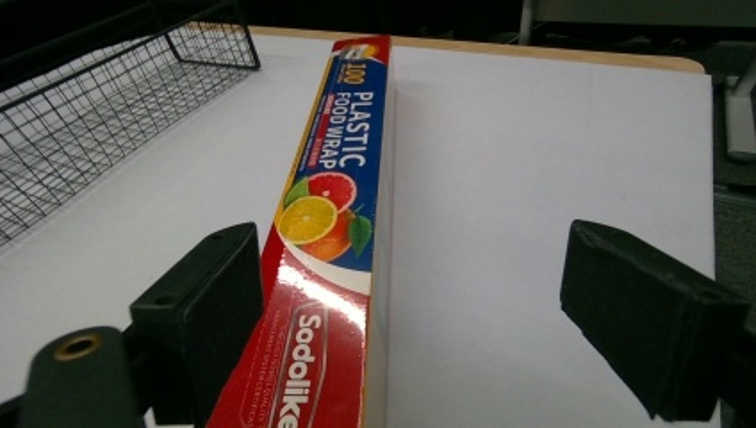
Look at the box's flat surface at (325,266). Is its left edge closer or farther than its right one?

farther

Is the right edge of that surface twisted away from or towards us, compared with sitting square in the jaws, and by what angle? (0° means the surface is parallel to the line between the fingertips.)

towards by 6 deg

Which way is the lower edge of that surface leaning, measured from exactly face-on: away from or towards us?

towards

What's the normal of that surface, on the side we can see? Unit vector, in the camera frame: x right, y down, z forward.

(-0.10, -0.71, -0.69)

